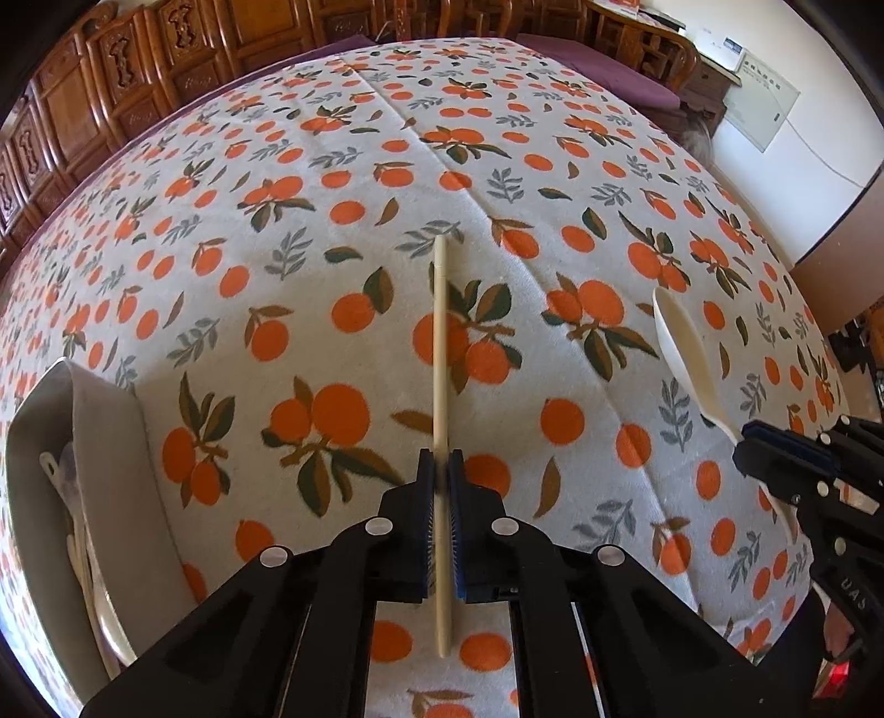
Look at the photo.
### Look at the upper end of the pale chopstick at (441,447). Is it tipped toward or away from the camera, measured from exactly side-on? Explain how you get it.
Ends: upper (439,235); lower (443,656)
Axis, lower to upper (right, down, forward): x=-0.01, y=-0.93, z=0.37
Result: away from the camera

